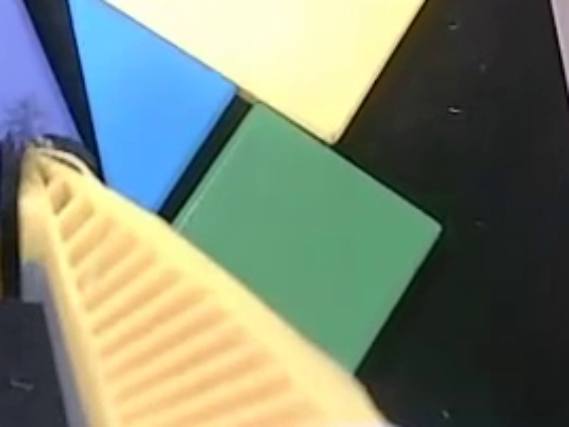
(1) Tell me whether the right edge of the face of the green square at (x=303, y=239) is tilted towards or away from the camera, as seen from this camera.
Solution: Away.
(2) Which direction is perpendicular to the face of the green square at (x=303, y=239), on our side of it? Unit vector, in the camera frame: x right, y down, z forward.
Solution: [0.20, -0.04, -0.98]
